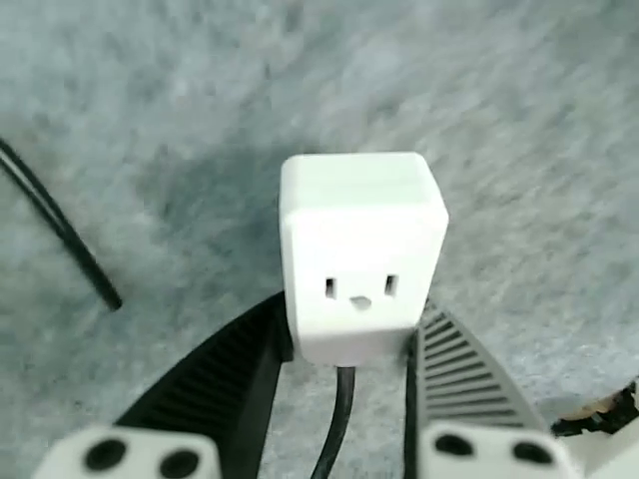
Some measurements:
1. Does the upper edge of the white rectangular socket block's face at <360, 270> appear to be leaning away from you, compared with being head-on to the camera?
No.
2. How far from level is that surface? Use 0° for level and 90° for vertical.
12 degrees.
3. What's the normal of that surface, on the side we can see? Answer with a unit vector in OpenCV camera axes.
[0.03, 0.64, -0.77]
